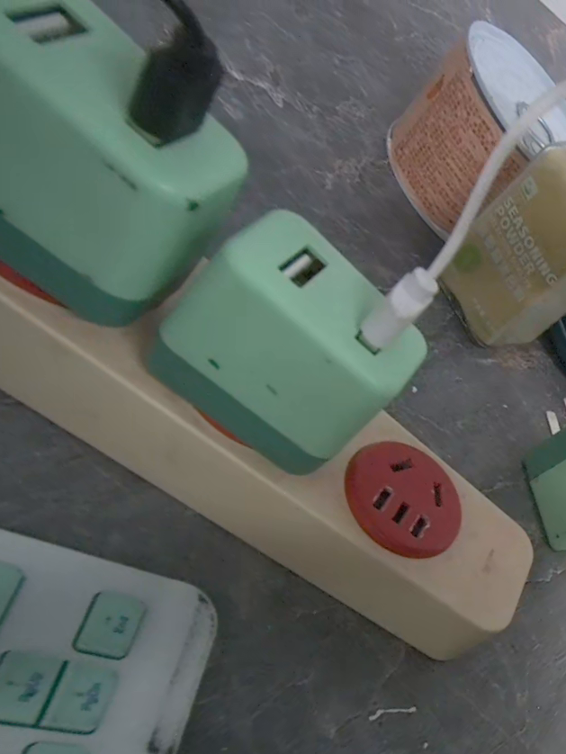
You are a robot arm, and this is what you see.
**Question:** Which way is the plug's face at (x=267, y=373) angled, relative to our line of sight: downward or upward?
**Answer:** down

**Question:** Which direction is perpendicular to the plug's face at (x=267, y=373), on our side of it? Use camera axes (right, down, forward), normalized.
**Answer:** [-0.51, 0.52, -0.69]

